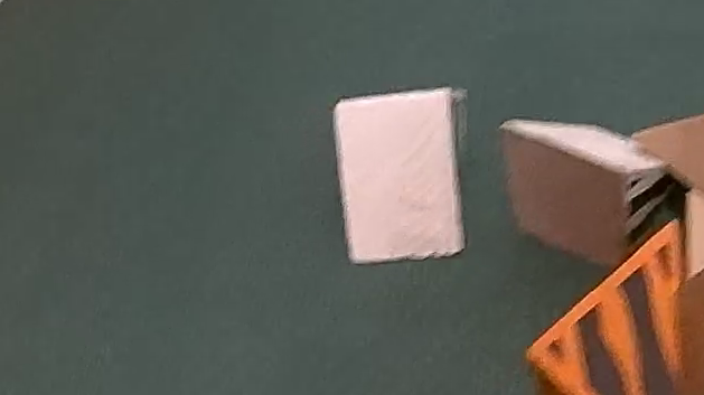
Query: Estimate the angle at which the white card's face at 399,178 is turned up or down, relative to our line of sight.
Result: 6° down
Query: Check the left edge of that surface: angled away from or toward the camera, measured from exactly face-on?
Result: away from the camera
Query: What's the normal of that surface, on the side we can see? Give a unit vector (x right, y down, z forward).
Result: (-0.26, 0.13, -0.96)
